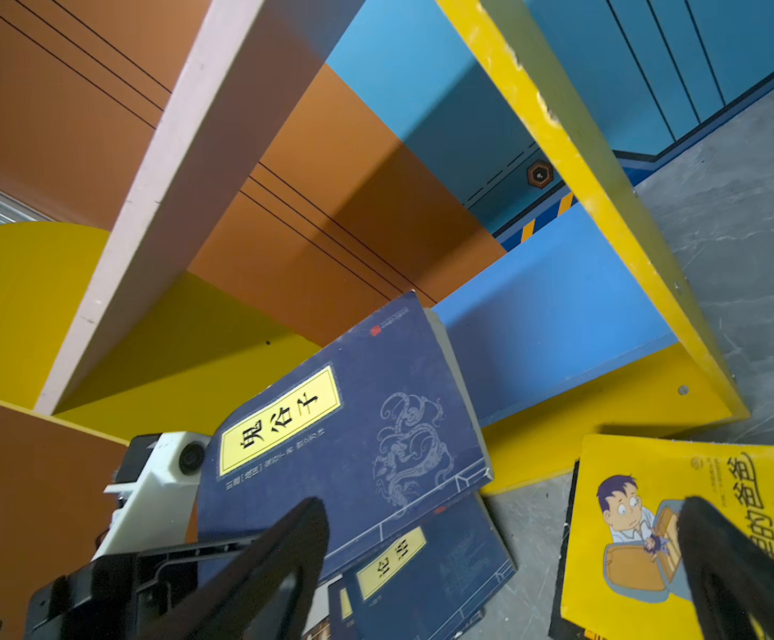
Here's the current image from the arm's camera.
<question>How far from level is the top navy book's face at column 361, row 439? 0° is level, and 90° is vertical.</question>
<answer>28°.</answer>
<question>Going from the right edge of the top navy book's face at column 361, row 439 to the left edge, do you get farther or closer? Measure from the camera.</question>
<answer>Farther.</answer>
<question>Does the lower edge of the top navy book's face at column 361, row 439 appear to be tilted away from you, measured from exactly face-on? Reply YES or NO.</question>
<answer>NO</answer>
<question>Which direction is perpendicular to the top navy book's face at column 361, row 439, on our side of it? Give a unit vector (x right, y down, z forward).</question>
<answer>(-0.53, -0.42, -0.73)</answer>
